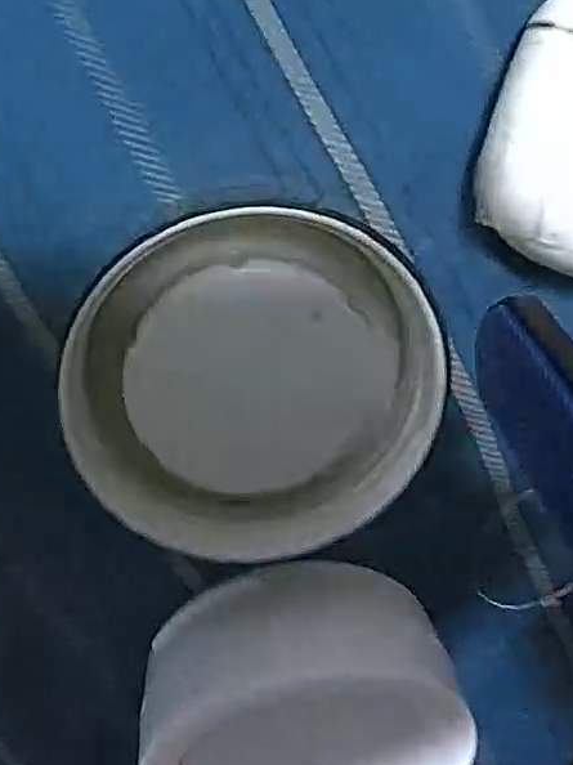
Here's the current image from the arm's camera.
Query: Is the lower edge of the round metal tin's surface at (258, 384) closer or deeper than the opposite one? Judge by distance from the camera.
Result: deeper
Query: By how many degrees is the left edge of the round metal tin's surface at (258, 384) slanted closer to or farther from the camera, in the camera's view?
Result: closer to the camera by 5 degrees
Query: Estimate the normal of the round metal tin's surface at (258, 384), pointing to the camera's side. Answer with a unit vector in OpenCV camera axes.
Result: (0.12, 0.30, -0.95)
